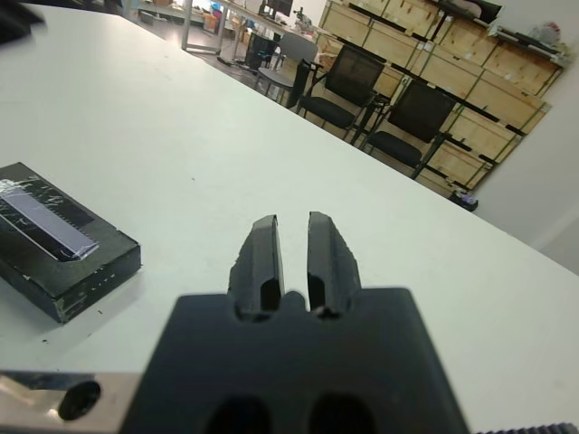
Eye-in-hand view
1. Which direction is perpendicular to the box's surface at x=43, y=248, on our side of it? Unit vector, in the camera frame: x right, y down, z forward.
[0.34, -0.75, -0.56]
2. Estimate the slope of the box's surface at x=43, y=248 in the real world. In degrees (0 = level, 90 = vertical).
1 degree
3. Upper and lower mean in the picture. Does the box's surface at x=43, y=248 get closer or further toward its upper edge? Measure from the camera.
Further
